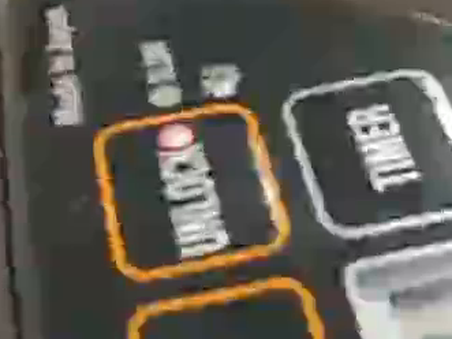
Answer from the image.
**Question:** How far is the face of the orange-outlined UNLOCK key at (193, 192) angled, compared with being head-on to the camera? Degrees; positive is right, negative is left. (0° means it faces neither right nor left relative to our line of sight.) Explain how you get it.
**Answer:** Normal (right, down, forward): x=-0.11, y=-0.67, z=-0.74
Result: -10

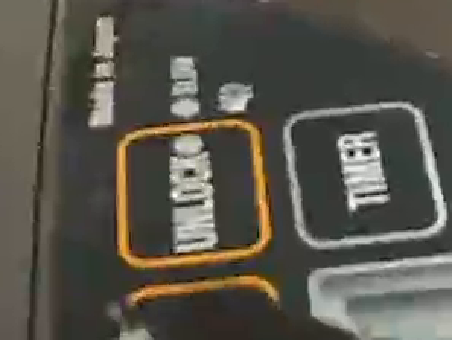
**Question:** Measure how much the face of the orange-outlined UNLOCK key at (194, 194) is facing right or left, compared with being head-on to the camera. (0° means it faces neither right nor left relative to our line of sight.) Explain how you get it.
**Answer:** Normal (right, down, forward): x=-0.08, y=-0.68, z=-0.73
Result: 8 deg left

